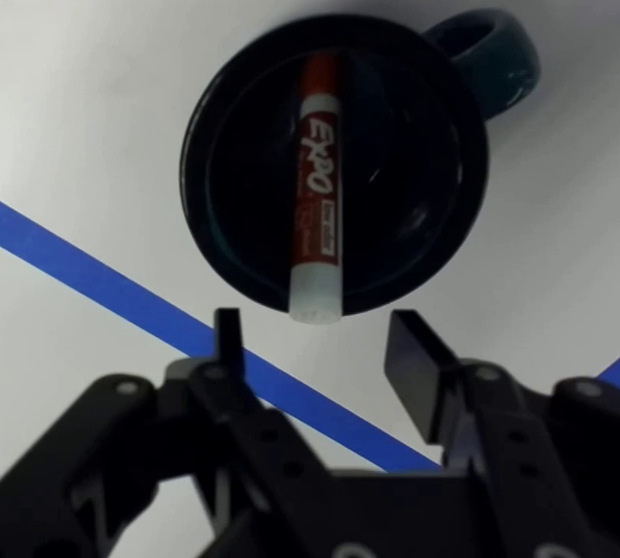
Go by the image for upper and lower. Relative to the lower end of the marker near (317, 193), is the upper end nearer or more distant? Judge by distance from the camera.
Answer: More distant.
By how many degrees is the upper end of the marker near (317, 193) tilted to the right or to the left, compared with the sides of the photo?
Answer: Right by 1°.
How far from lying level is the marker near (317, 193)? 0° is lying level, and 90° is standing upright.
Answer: 49°.
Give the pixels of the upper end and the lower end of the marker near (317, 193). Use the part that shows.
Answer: (321, 52) and (314, 324)
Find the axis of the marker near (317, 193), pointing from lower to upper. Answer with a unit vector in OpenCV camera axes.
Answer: [0.02, -0.93, 0.36]
